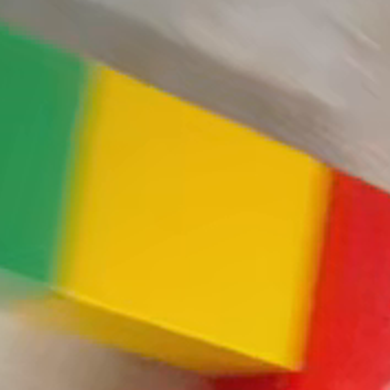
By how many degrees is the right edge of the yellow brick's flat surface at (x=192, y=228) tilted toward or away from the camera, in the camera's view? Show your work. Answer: Normal (right, down, forward): (0.43, -0.13, -0.89)
Result: 26 degrees away.
